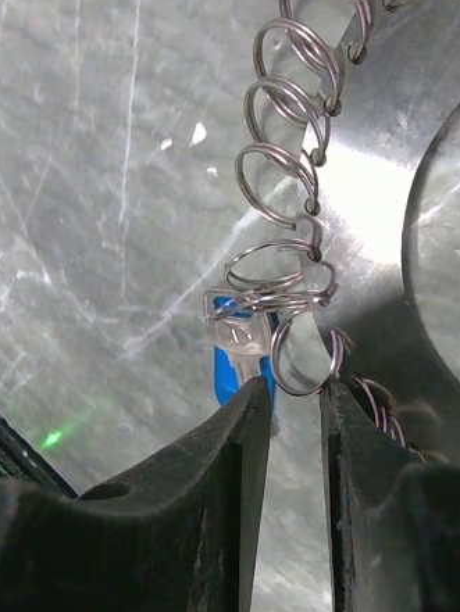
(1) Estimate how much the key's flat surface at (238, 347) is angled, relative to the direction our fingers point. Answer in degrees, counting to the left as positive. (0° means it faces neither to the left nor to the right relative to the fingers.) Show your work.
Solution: Normal (right, down, forward): x=-0.69, y=0.35, z=-0.63
Fingers: x=0.11, y=-0.75, z=0.65
Result: 38
